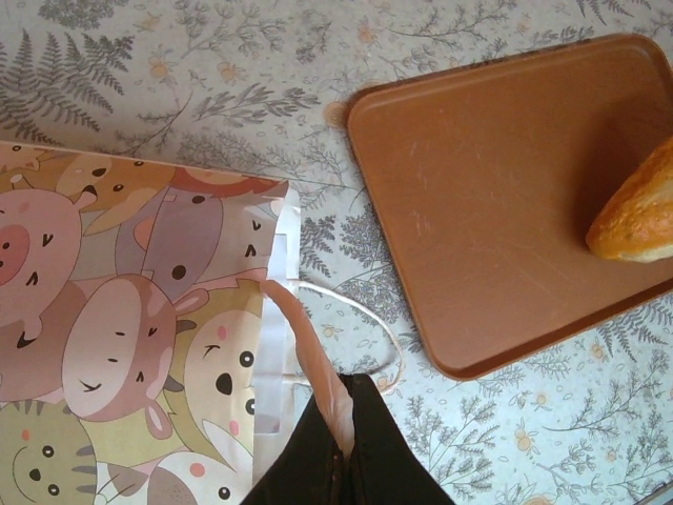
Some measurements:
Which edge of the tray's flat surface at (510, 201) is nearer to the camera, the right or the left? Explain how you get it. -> Normal (right, down, forward): x=0.19, y=-0.15, z=-0.97
Result: Left.
